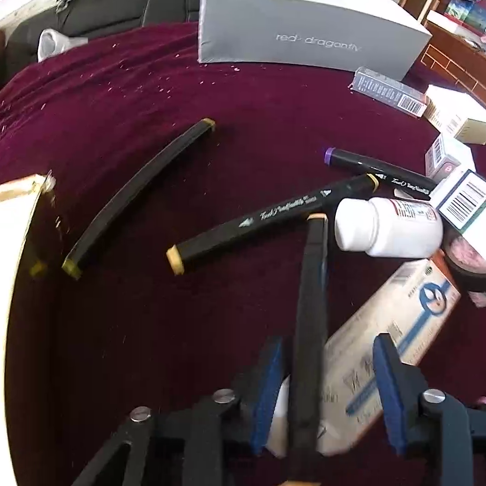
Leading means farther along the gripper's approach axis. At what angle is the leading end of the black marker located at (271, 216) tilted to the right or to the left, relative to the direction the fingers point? To the right by 57 degrees
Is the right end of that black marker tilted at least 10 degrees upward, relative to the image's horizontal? Yes
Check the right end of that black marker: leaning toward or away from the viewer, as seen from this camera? Away from the viewer
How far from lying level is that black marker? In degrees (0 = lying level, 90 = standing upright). 2 degrees
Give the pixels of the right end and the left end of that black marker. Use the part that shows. (378, 179) and (168, 260)
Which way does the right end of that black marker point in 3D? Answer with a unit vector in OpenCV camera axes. [0.90, -0.37, 0.24]
